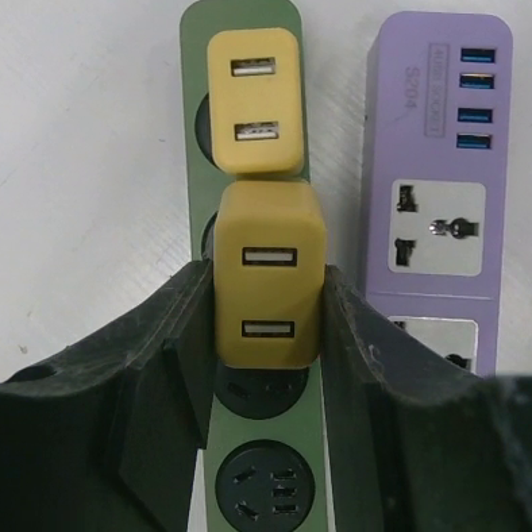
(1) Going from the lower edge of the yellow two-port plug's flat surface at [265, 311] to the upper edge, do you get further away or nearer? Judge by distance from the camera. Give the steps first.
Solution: Normal (right, down, forward): [0.00, 0.45, -0.89]
Result: Nearer.
